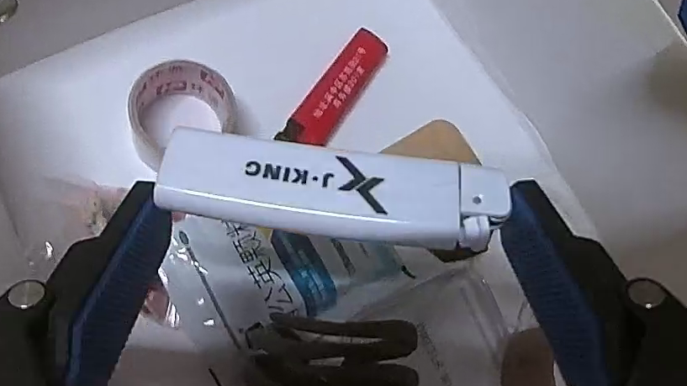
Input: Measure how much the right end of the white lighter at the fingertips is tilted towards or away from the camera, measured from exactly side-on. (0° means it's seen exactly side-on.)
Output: away by 2°
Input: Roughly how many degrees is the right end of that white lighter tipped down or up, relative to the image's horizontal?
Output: down by 8°
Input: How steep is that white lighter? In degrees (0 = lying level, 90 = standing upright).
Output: 11°
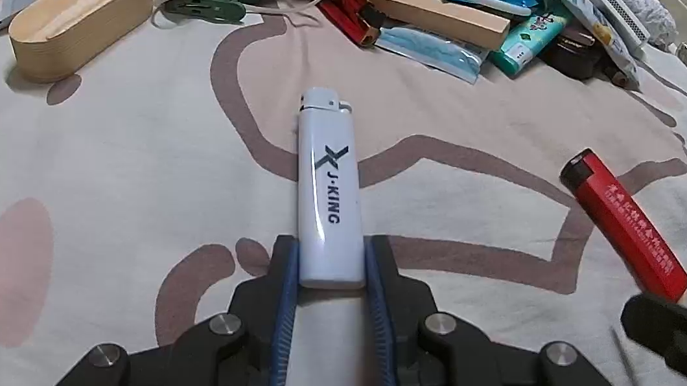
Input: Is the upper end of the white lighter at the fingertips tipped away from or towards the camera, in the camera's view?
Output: away
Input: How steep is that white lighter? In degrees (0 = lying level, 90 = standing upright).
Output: 2°
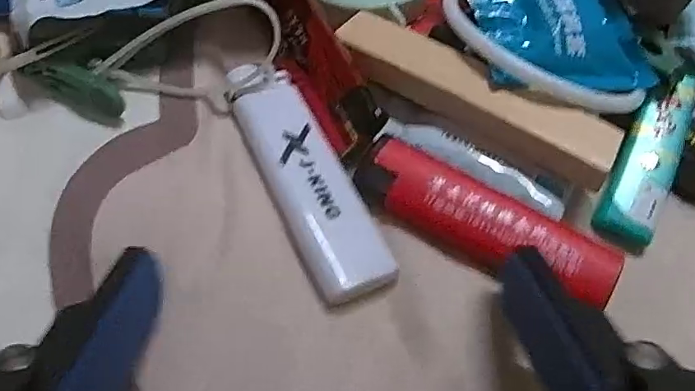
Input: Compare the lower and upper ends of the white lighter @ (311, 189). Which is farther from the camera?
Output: upper
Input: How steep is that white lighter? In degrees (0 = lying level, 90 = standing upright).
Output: 1°
